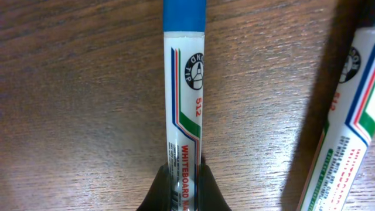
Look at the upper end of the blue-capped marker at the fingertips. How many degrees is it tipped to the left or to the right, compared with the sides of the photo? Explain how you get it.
Ends: upper (183, 0); lower (184, 210)
Result: 0 degrees
